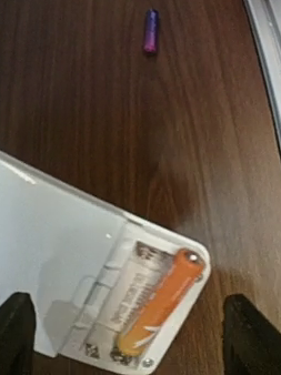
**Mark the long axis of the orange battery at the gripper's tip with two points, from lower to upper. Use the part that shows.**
(120, 357) and (197, 254)

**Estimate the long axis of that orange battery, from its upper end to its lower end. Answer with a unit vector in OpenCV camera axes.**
(-0.52, 0.84, 0.17)

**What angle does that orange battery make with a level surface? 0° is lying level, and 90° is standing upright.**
14°

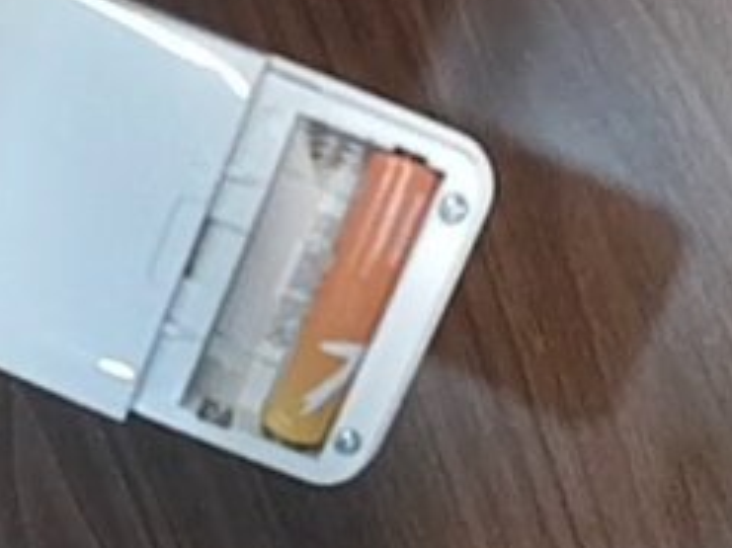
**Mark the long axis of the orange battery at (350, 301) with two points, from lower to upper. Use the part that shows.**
(286, 443) and (412, 159)

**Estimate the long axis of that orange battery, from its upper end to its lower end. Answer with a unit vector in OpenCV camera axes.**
(-0.40, 0.90, 0.16)

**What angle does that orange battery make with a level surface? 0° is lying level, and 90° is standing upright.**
1°

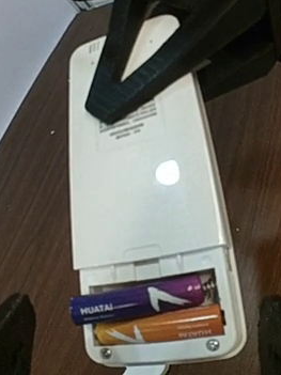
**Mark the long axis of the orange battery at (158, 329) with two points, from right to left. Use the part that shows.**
(222, 318) and (94, 336)

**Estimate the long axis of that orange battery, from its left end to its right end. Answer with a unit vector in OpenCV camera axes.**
(0.89, -0.28, -0.37)

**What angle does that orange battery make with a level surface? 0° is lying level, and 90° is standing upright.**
5°

